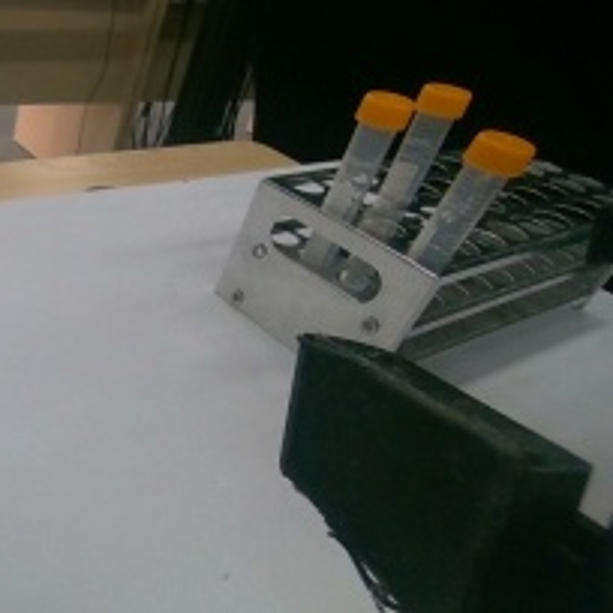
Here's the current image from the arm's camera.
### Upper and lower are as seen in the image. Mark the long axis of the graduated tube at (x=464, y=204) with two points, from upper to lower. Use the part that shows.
(x=510, y=136) and (x=422, y=266)

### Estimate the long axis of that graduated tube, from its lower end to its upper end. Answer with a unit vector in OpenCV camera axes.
[0.37, -0.76, -0.53]

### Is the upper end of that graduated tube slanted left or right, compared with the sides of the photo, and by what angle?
right by 34°

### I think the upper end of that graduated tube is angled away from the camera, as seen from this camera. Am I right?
no

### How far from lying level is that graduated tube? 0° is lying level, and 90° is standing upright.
84°

